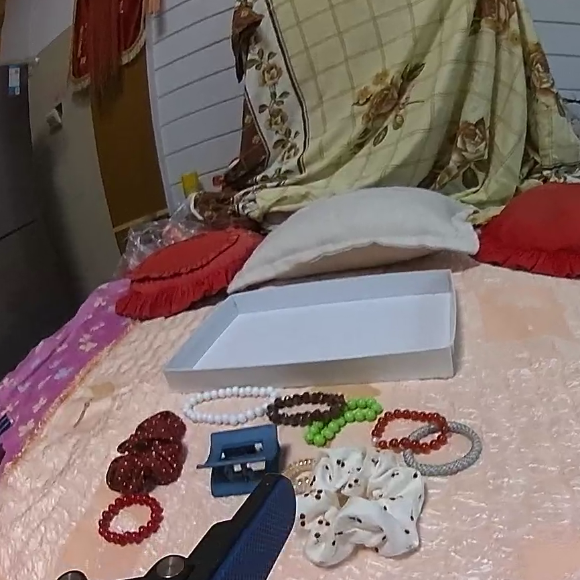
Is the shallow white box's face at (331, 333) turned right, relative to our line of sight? No.
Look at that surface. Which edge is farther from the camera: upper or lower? Upper.
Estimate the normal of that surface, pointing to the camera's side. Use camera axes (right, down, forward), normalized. (-0.25, -0.91, -0.33)
